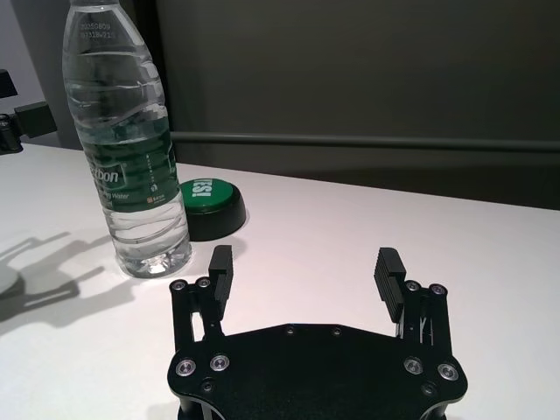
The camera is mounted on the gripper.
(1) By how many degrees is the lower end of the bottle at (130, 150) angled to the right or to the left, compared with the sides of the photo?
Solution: to the right by 14°
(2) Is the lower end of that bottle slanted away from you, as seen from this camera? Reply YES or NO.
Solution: YES
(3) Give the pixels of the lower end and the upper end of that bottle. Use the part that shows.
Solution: (161, 275) and (92, 0)
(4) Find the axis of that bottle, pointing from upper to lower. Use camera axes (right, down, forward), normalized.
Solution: (0.03, 0.88, 0.48)
